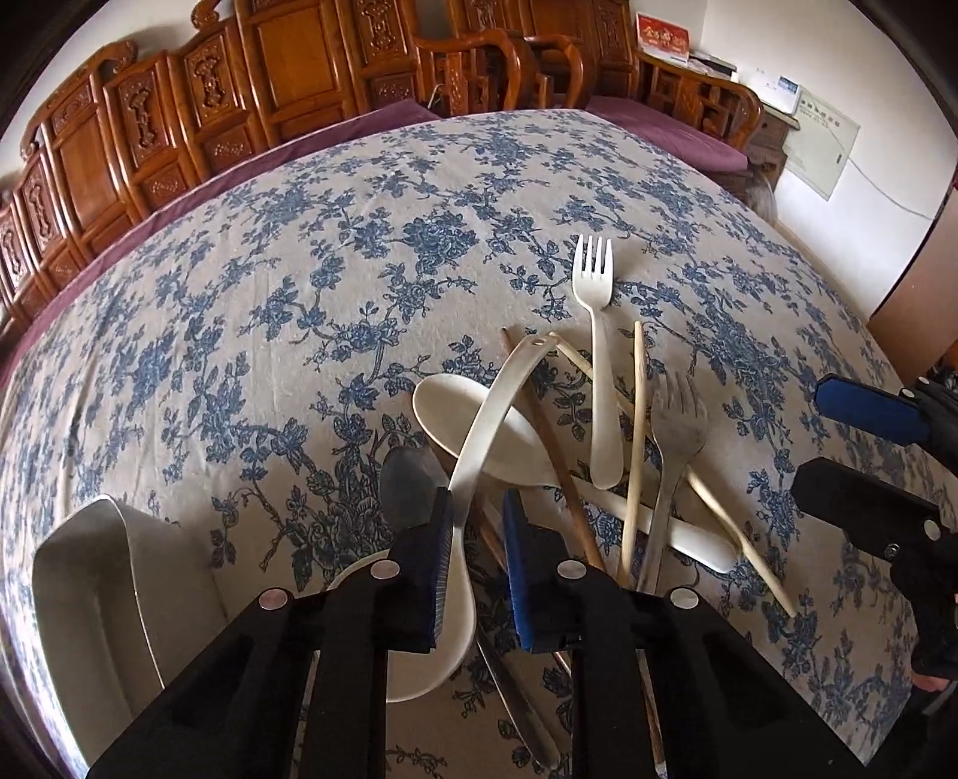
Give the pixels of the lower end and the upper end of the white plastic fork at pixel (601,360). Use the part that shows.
(608,488) and (585,234)
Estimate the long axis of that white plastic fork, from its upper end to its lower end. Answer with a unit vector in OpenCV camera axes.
x=-0.14, y=0.81, z=-0.58
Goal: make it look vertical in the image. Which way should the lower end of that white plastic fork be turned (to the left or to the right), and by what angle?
Turn it to the left by 5°.
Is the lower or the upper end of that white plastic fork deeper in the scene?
The upper end.
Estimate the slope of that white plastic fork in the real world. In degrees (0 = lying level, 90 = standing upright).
4°.
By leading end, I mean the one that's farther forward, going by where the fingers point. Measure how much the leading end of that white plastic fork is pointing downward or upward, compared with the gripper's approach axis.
Upward by 42°.
